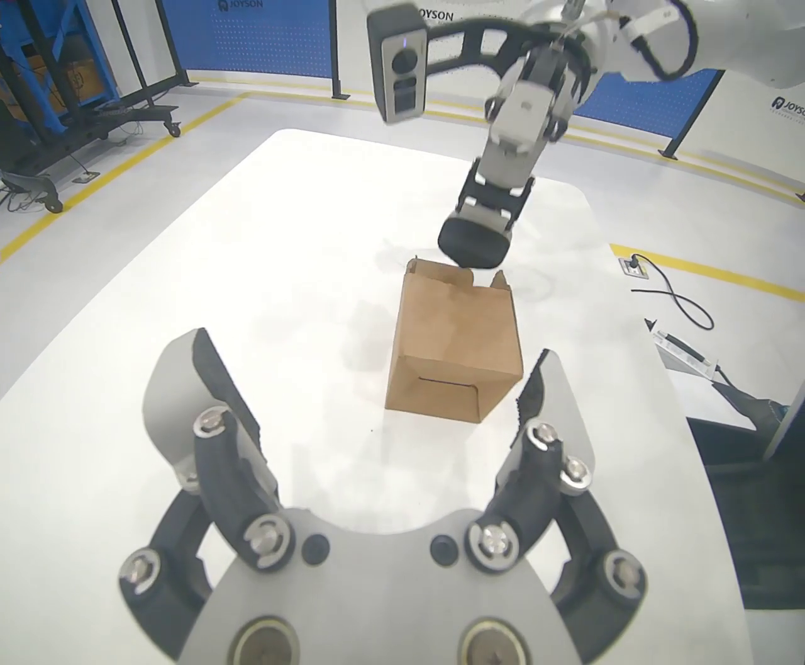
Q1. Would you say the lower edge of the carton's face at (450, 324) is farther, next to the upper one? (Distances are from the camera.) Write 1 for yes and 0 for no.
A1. 0

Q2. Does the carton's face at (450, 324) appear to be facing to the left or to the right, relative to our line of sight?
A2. Right

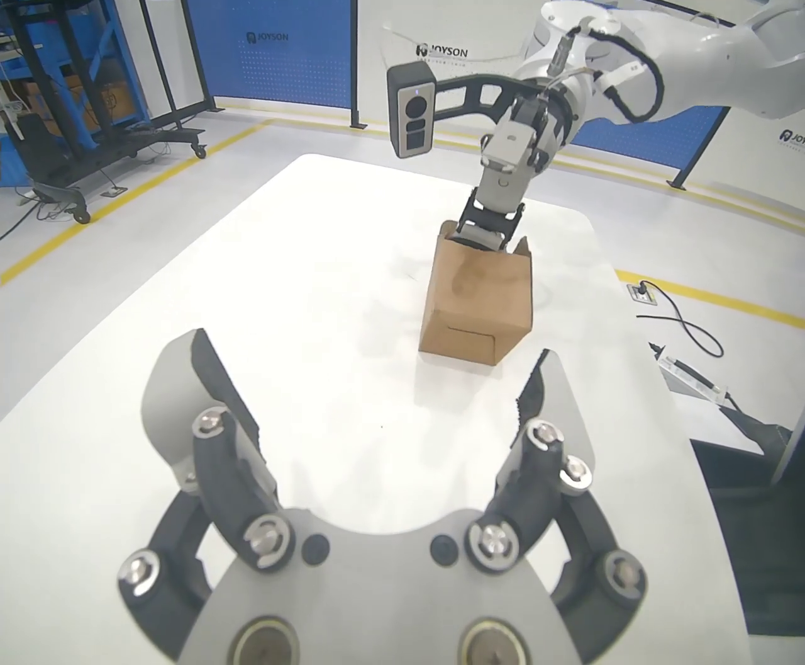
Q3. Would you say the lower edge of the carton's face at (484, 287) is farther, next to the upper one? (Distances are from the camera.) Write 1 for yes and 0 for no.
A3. 0

